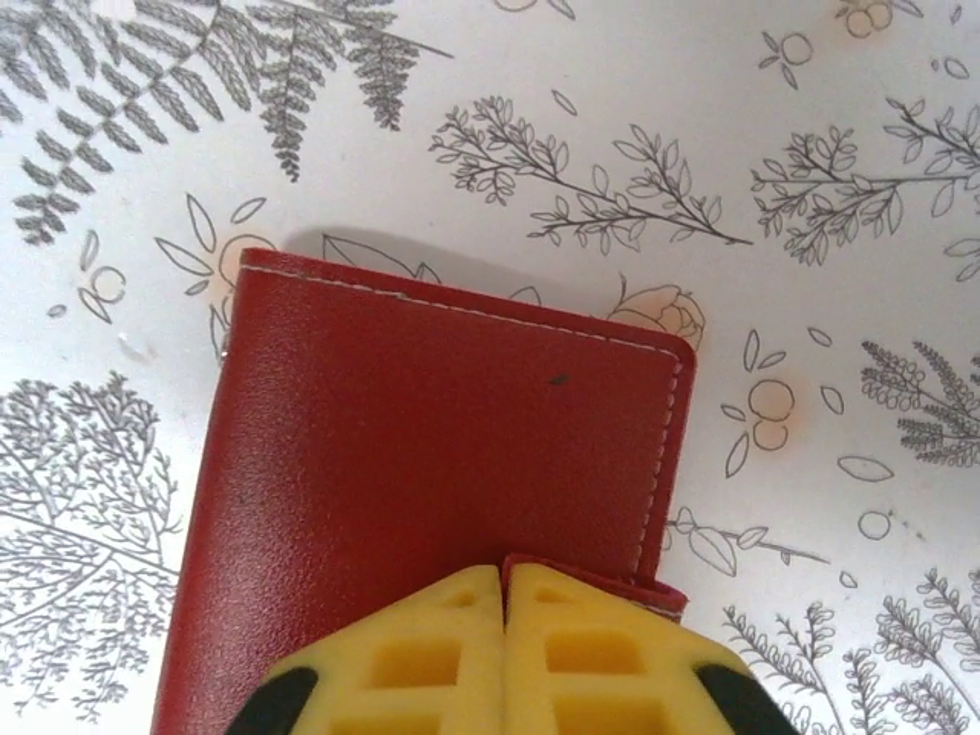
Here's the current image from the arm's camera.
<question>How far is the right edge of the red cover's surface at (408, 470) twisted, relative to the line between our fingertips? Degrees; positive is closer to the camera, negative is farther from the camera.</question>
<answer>-3</answer>
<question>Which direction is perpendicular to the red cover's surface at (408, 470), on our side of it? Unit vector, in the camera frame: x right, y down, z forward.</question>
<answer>x=0.04, y=0.03, z=-1.00</answer>
